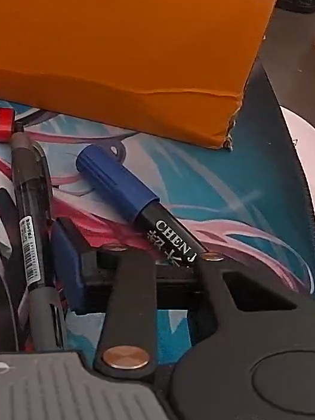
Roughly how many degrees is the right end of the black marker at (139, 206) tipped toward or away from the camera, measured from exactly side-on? 18° toward
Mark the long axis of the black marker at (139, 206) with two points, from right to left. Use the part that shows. (196, 261) and (81, 150)
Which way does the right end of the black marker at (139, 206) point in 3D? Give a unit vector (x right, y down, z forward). (0.70, 0.66, -0.27)
